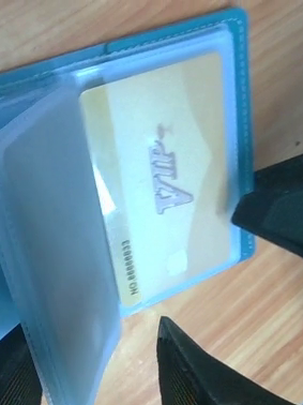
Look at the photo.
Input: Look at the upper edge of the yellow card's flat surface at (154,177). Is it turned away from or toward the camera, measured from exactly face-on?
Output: toward
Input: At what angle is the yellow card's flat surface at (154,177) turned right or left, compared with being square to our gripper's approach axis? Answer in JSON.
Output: {"direction": "right", "degrees": 31}
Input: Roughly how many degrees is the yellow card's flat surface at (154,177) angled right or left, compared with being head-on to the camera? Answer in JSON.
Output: {"direction": "right", "degrees": 36}
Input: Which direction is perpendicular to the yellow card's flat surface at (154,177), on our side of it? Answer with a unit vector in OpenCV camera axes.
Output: x=0.56, y=0.30, z=-0.77
